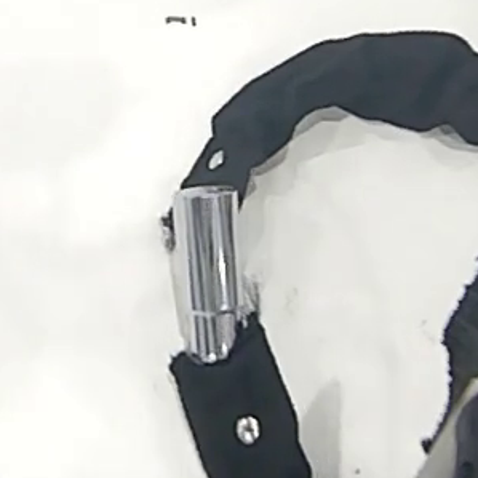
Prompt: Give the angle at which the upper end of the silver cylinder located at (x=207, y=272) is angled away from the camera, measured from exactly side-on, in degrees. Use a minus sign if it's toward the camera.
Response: -4

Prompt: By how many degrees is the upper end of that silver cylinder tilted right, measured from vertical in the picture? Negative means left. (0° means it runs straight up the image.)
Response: -4

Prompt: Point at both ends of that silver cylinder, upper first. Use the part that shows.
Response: (x=200, y=186) and (x=213, y=361)

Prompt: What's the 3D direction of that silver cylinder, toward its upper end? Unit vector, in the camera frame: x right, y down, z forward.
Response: (-0.07, -1.00, -0.03)

